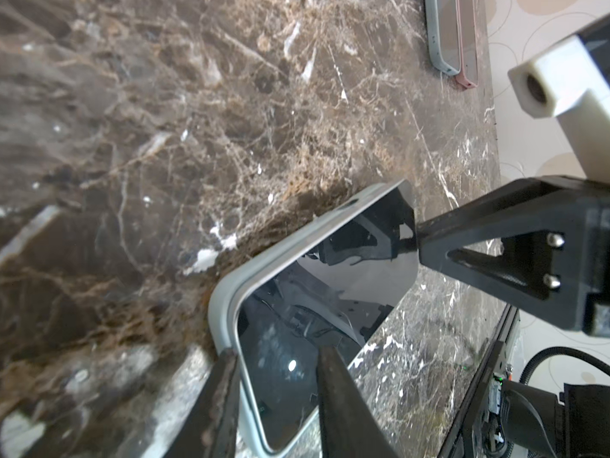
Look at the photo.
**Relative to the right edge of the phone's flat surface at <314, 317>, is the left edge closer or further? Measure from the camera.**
closer

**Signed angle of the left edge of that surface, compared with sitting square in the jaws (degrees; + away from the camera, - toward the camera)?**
-41

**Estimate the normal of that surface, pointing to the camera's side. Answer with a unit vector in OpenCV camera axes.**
x=0.73, y=0.03, z=-0.68

